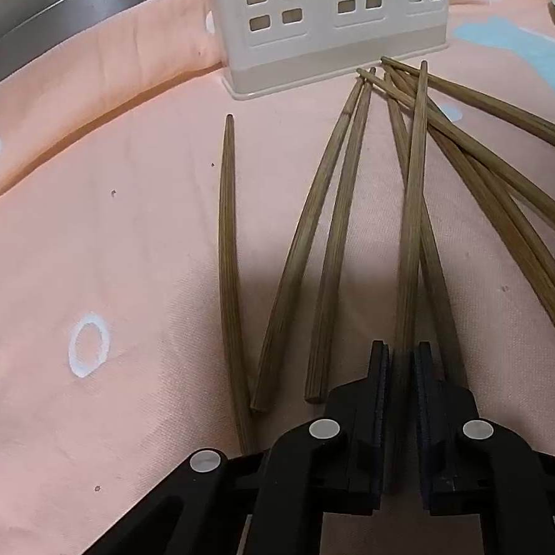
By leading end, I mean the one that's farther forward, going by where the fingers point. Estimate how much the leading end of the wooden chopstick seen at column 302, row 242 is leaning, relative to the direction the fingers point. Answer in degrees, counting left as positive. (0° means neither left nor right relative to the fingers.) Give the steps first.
Ends: upper column 359, row 78; lower column 258, row 410
Axis, lower to upper (right, down, forward): (0.26, -0.81, 0.52)
Fingers: (0.29, -0.31, 0.90)
Result: -5
